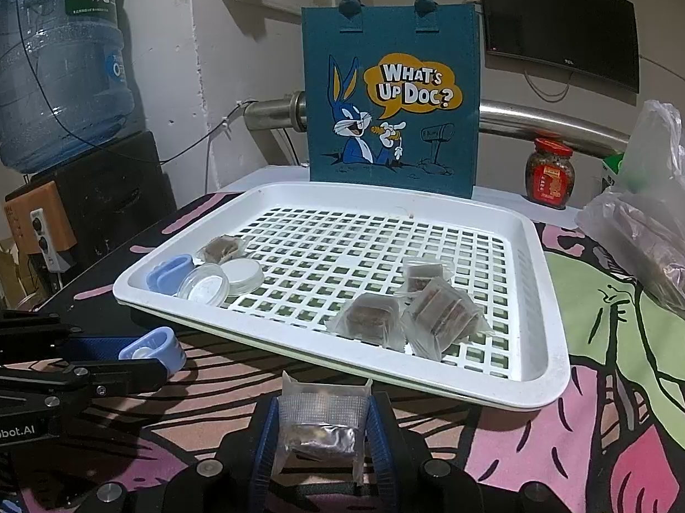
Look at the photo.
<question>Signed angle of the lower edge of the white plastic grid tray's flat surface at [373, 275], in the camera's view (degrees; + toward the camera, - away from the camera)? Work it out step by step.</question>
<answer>Normal (right, down, forward): [-0.04, -0.88, -0.48]
Result: 58</answer>
